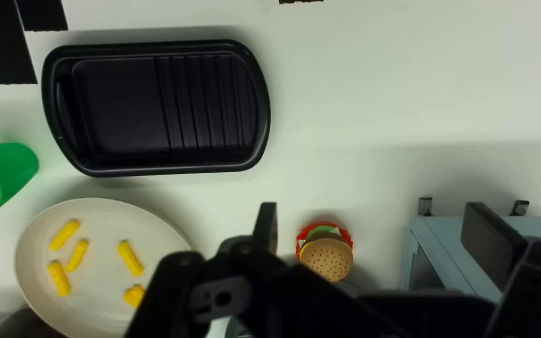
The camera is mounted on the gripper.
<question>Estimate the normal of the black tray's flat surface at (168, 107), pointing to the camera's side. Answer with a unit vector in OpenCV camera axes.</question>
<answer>[-0.07, 0.36, -0.93]</answer>
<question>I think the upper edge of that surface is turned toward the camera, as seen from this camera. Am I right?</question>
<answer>Yes</answer>
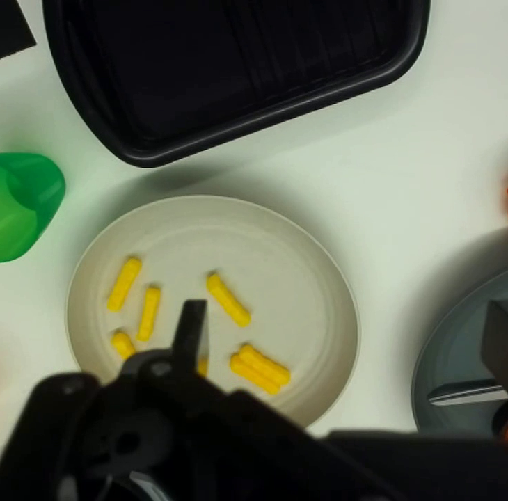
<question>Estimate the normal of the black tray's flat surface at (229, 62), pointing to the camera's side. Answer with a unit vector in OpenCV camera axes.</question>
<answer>[-0.07, 0.38, -0.92]</answer>
